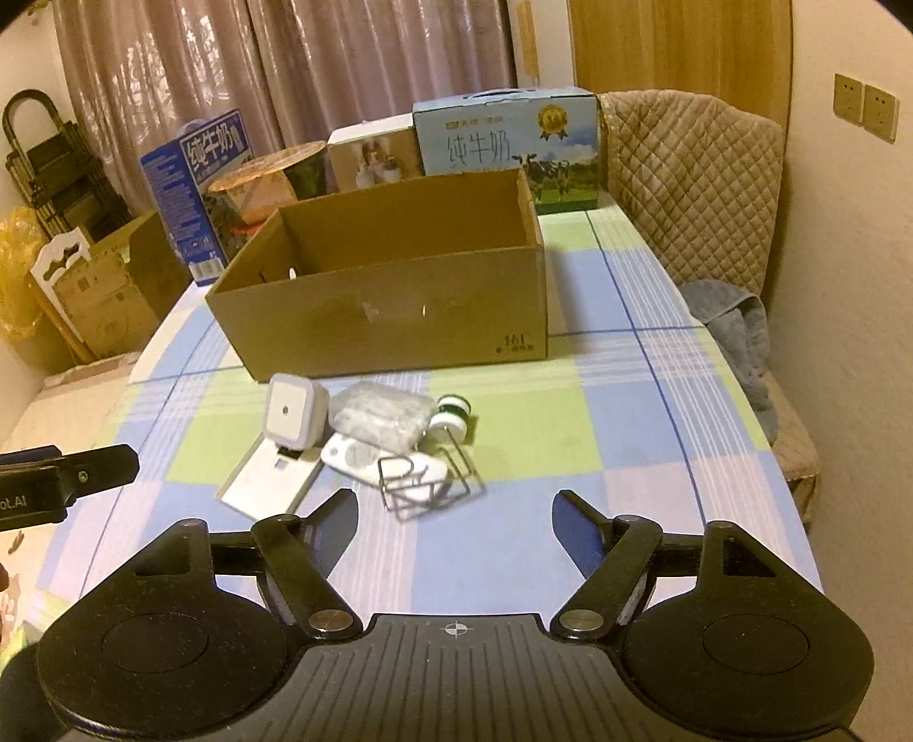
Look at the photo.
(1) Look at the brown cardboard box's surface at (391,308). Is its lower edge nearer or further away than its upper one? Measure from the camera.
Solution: Further away.
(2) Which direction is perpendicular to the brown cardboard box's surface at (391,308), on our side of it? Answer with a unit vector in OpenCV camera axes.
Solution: x=-0.04, y=0.72, z=-0.69
